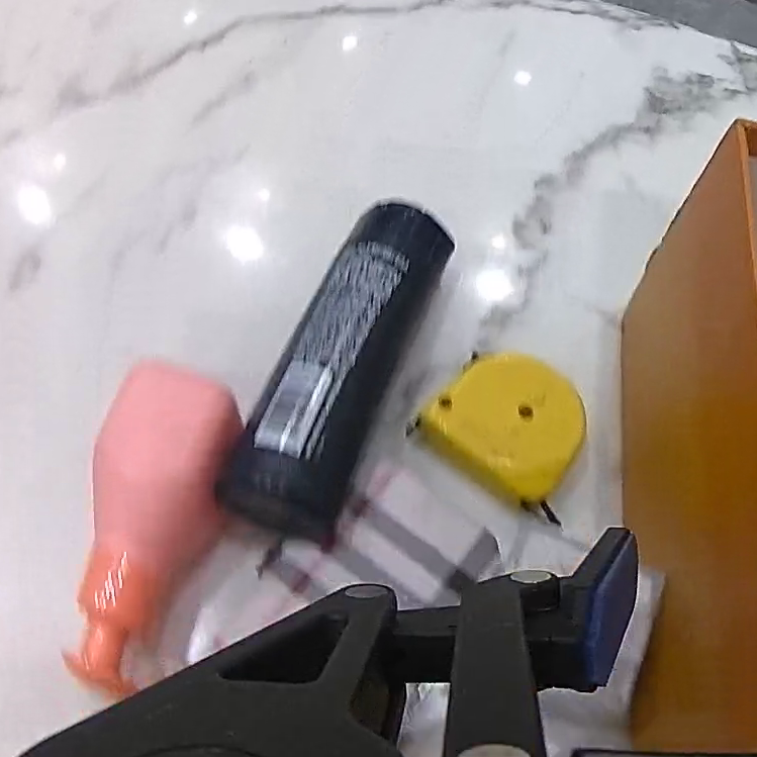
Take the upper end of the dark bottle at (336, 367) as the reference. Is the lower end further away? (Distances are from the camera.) No
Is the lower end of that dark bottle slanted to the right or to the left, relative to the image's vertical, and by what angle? To the left by 26°
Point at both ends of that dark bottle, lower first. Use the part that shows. (264, 530) and (420, 209)
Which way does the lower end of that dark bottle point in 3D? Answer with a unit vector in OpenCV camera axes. (-0.34, 0.74, -0.58)
